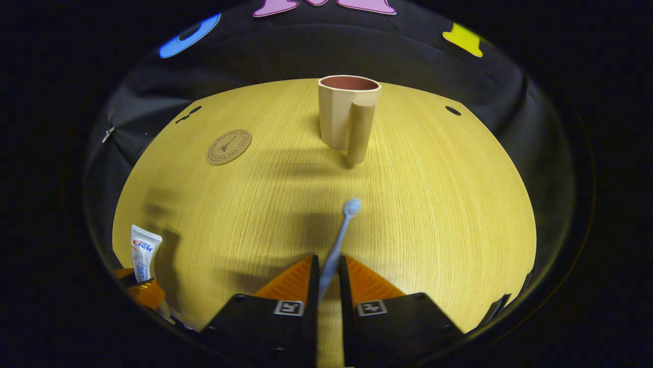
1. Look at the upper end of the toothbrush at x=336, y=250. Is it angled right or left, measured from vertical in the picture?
Right
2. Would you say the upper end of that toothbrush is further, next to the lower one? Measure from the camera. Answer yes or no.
Yes
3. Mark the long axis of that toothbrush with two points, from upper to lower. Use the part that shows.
x=353, y=197 and x=316, y=302
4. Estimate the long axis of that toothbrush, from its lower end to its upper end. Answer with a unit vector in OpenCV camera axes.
(0.31, -0.75, 0.59)
